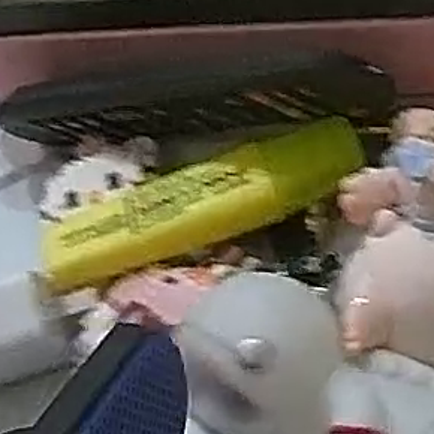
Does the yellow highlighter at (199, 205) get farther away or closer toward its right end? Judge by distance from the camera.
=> closer
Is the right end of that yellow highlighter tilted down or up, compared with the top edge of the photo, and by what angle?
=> 21° up
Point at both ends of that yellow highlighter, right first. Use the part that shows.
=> (364, 143) and (36, 268)
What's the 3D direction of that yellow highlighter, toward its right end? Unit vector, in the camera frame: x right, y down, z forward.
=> (0.93, -0.35, -0.13)
